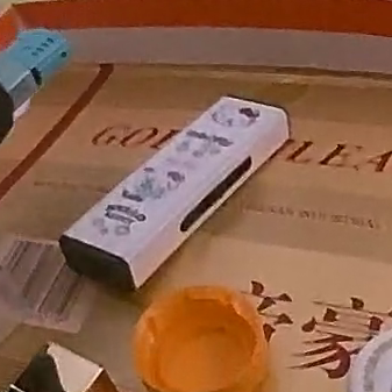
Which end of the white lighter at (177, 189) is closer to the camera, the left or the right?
The left end

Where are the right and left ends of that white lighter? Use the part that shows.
(274, 100) and (83, 280)

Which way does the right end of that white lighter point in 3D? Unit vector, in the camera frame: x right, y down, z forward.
(0.58, -0.57, 0.58)

